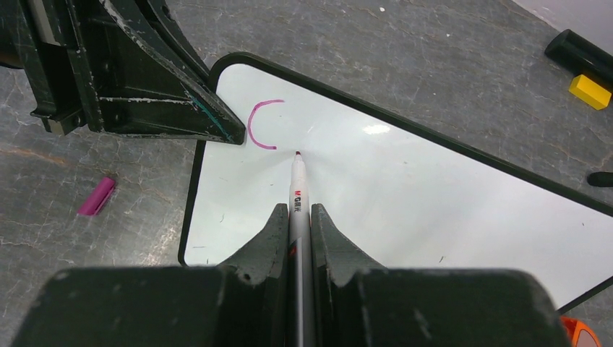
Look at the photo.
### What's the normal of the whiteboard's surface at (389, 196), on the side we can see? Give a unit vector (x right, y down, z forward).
(-0.16, 0.57, -0.81)

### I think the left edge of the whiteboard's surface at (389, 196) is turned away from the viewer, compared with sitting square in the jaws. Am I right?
yes

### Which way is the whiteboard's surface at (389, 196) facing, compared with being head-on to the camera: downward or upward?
down

